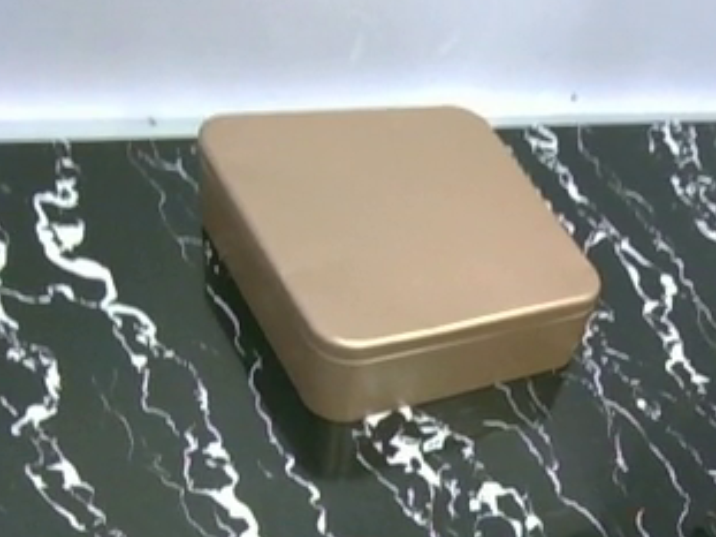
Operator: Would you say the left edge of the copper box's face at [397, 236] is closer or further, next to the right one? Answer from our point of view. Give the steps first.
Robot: Normal (right, down, forward): (0.12, -0.71, -0.69)
Result: Closer.
